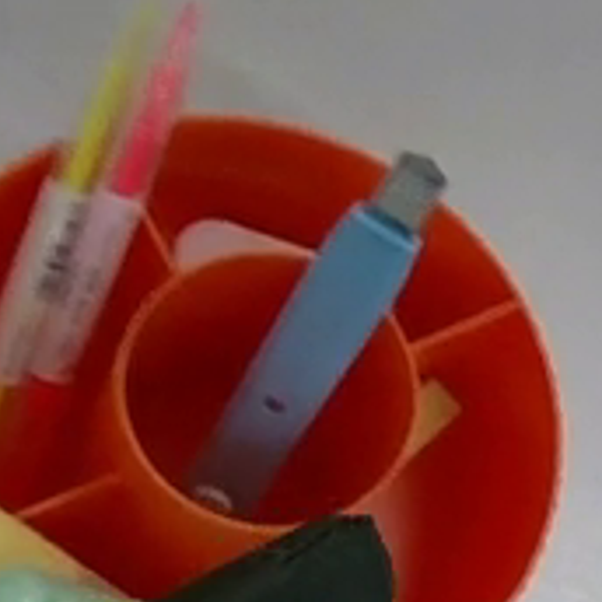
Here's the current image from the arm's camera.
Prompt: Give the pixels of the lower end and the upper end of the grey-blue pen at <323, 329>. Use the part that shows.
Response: <213, 506> and <429, 159>

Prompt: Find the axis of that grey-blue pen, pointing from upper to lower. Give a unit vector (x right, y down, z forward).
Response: x=-0.41, y=0.71, z=0.58

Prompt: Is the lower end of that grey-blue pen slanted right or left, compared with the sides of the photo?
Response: left

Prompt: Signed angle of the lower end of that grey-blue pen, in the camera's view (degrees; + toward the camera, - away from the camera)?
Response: -36

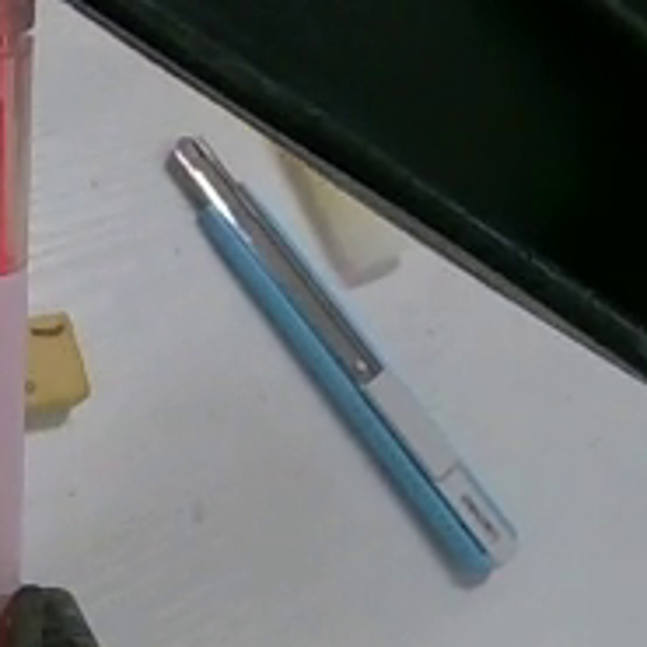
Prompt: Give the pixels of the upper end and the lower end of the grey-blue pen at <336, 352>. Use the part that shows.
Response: <175, 145> and <500, 565>

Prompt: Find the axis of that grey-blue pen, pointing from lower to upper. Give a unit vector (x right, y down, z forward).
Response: x=-0.61, y=-0.79, z=-0.04

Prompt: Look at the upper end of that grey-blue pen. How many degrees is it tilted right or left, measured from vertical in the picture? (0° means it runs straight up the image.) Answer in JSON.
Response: {"direction": "left", "degrees": 38}

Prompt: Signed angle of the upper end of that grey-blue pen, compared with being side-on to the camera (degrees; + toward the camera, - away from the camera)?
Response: 4

